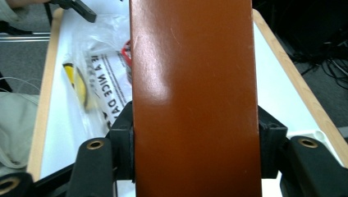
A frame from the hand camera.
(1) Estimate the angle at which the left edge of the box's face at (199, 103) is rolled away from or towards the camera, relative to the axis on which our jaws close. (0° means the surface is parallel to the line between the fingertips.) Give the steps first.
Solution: Normal (right, down, forward): x=0.00, y=-0.01, z=-1.00
Line between the fingertips: x=1.00, y=0.01, z=0.01
Result: away by 1°
